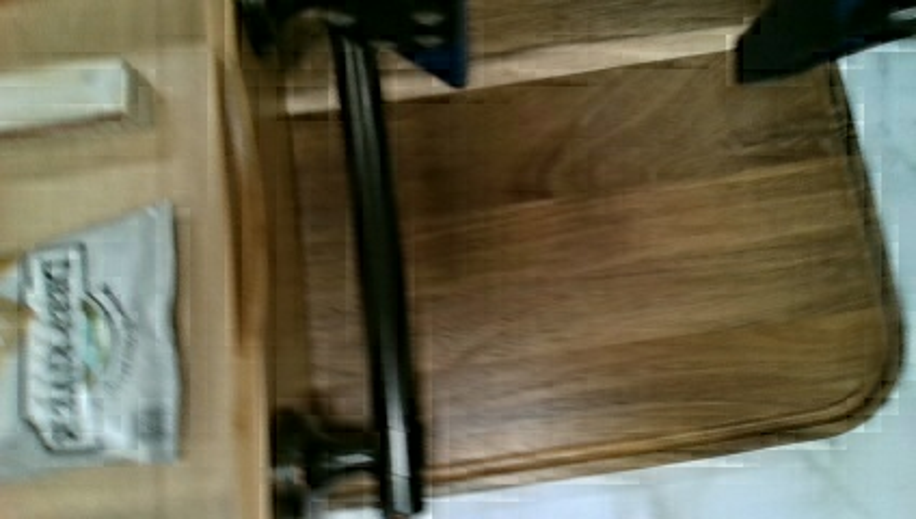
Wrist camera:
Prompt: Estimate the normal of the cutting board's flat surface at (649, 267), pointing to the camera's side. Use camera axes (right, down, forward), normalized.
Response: (-0.02, -0.19, -0.98)

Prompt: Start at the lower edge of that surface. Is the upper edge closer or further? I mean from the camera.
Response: further

